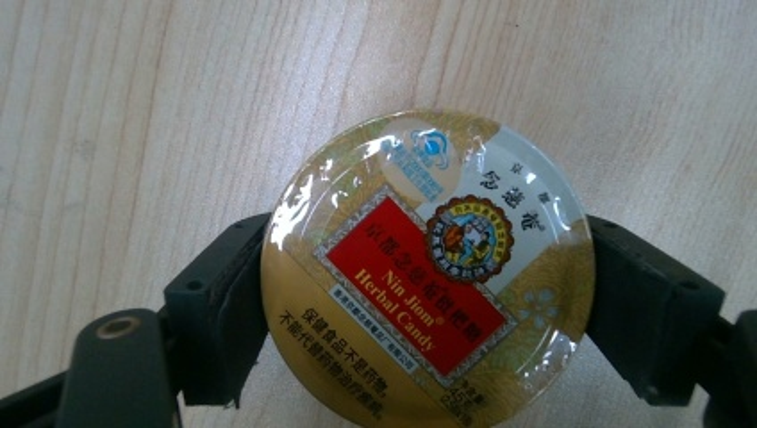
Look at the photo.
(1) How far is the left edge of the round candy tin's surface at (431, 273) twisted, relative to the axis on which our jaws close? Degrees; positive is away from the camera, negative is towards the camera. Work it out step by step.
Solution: Normal (right, down, forward): (0.02, 0.07, -1.00)
Line between the fingertips: (1.00, 0.01, 0.00)
Result: -1
